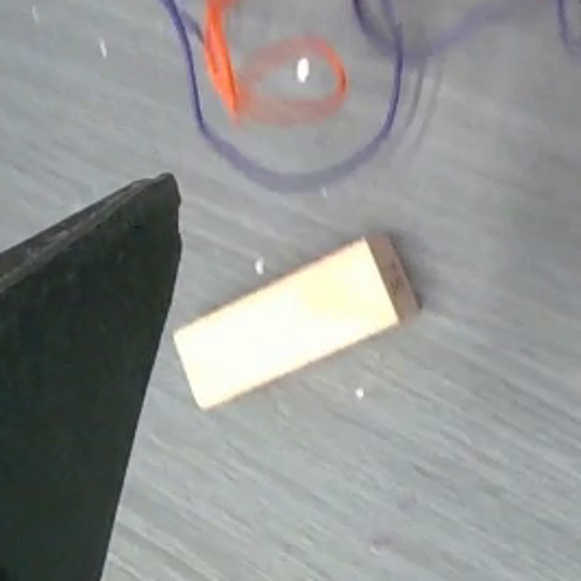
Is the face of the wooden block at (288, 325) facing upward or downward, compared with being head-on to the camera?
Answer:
Down.
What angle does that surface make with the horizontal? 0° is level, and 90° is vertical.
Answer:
2°.
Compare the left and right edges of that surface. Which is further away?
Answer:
Left.
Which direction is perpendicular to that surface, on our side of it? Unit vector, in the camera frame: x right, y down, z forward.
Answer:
[-0.57, 0.12, -0.82]
